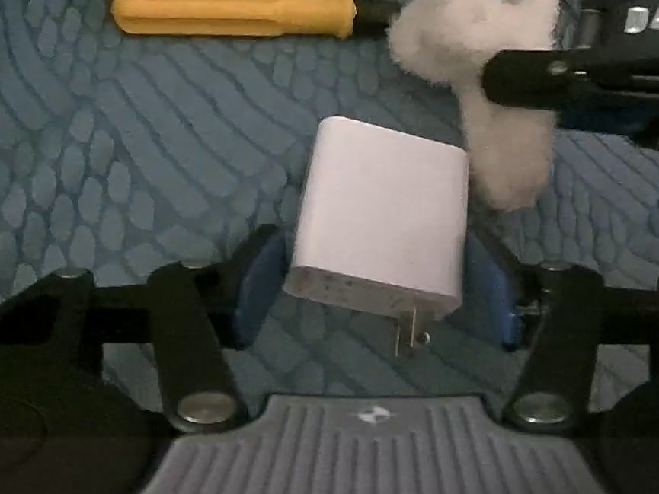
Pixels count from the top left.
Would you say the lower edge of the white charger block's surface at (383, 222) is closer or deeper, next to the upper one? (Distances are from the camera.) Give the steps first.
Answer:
Normal (right, down, forward): [0.19, -0.37, -0.91]
Result: Closer.
